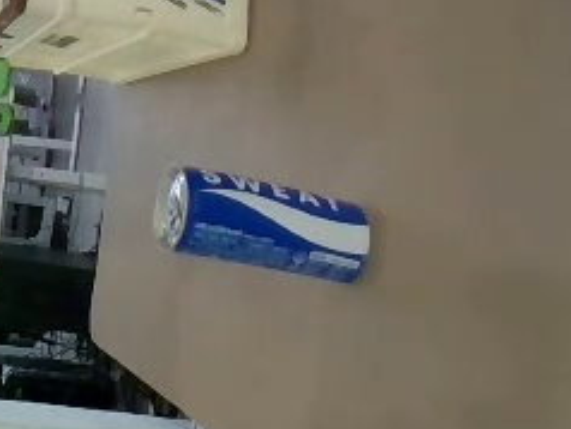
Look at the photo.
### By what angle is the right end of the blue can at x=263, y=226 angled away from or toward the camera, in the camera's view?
away by 23 degrees

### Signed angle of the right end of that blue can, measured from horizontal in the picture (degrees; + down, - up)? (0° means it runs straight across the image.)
11

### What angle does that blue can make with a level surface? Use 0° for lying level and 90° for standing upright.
87 degrees

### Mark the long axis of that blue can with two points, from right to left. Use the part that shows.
x=371, y=250 and x=155, y=206

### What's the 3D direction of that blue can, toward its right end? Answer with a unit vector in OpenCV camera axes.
[0.90, 0.16, 0.41]

